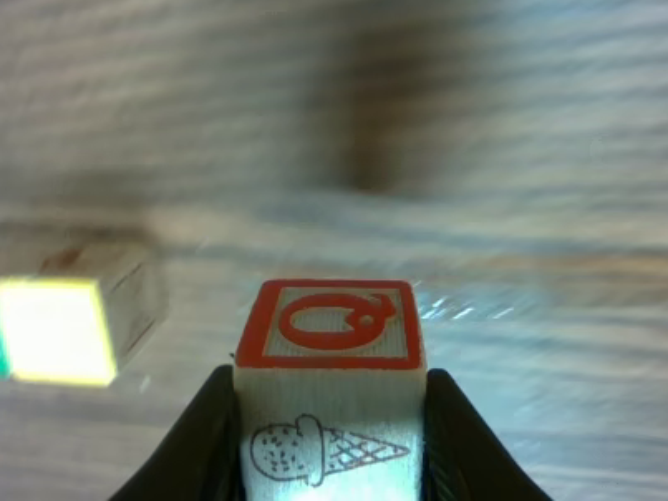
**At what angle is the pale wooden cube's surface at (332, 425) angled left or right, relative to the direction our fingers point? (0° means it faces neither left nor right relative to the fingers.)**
0 degrees.

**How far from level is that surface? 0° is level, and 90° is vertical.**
14 degrees.

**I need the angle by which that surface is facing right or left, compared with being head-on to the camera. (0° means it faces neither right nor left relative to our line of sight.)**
Left by 2 degrees.

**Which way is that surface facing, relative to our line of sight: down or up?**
Down.

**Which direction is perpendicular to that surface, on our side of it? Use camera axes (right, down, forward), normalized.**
[-0.03, 0.24, -0.97]

